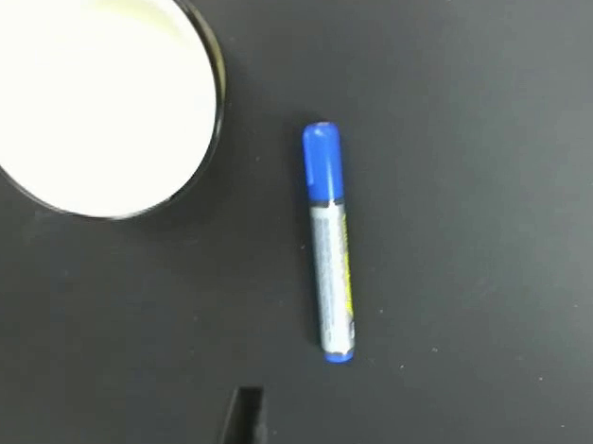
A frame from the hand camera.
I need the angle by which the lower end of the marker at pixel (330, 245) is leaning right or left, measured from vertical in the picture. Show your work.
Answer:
Ends: lower (339, 362); upper (320, 122)
Result: Right by 5°
